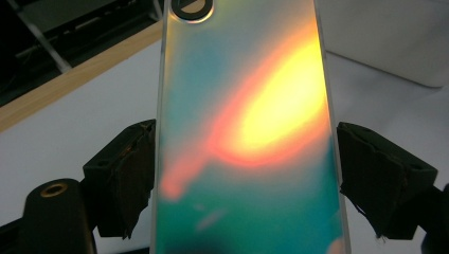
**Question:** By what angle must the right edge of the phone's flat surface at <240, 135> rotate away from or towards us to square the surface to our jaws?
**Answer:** Turn it 2 deg away from us

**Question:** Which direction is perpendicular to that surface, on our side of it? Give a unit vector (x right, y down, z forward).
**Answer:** [-0.04, -0.18, -0.98]

